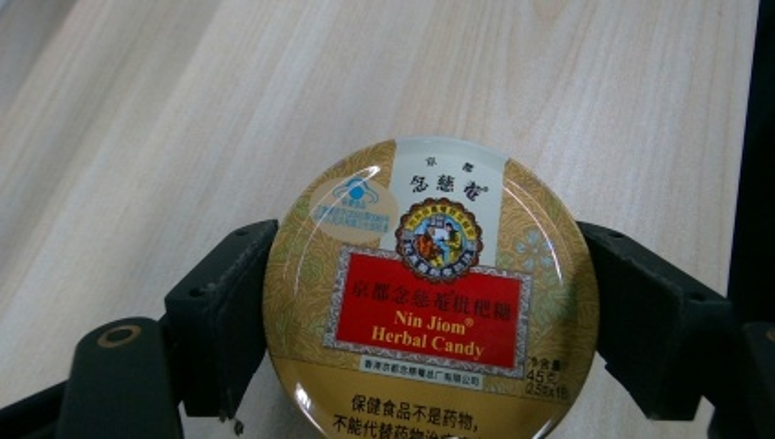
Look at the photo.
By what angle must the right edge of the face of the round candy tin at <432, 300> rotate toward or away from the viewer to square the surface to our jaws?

turn it away from the viewer by 1°

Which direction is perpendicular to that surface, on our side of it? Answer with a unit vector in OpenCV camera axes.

[-0.02, -0.20, -0.98]

